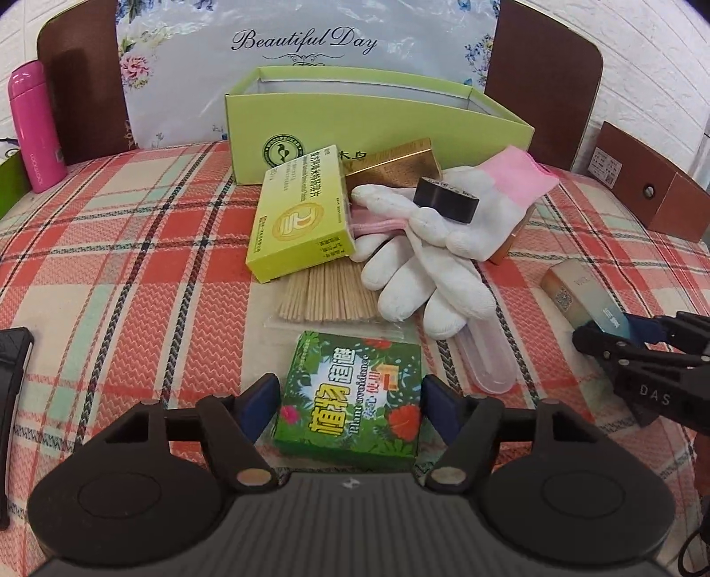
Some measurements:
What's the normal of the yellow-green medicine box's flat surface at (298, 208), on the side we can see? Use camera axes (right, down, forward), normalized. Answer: [-0.31, -0.60, -0.74]
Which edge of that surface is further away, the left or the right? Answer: The left edge.
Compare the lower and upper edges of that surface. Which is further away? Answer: The upper edge.
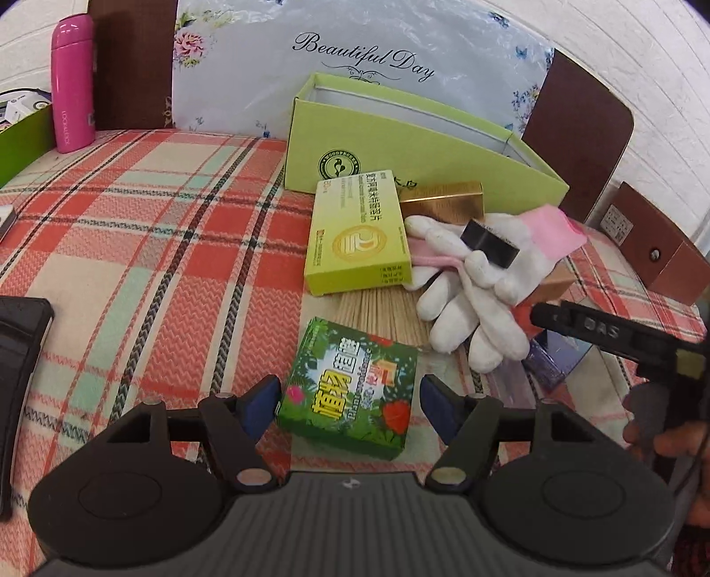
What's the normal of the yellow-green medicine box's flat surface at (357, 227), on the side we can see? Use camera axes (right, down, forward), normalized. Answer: [-0.18, -0.66, -0.73]
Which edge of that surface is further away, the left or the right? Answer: The left edge.
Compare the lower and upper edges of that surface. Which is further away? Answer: The upper edge.
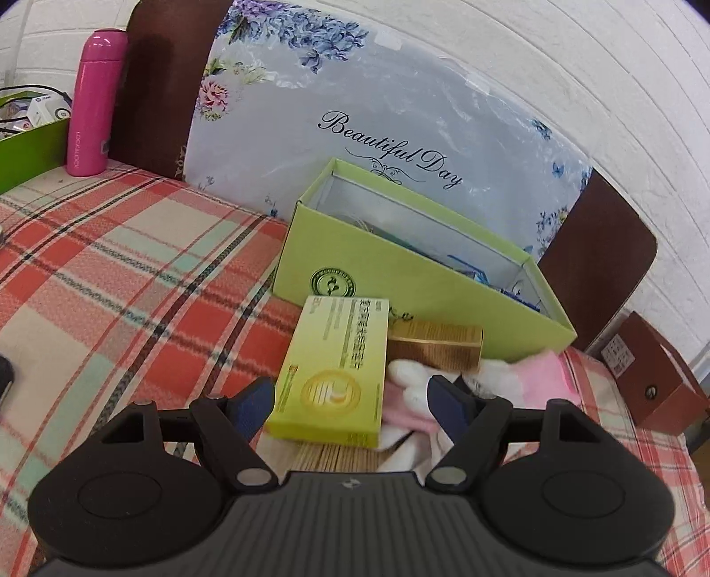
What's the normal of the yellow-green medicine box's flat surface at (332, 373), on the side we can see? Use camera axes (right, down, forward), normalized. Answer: [-0.04, -0.81, -0.59]
